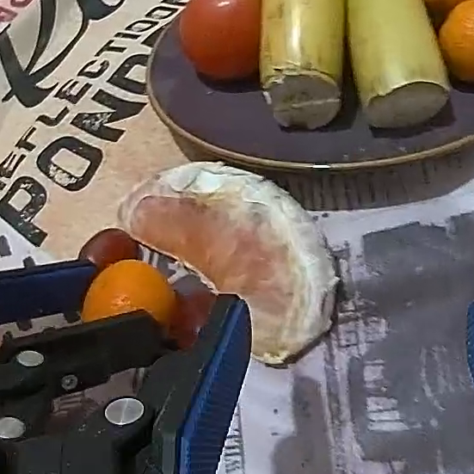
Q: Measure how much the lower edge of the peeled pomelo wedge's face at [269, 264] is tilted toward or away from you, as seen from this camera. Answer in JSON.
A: {"direction": "toward", "degrees": 13}
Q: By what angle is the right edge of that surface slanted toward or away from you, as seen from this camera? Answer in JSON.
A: {"direction": "toward", "degrees": 31}
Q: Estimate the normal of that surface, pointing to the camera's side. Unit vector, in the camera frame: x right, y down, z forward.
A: (-0.55, -0.24, -0.80)
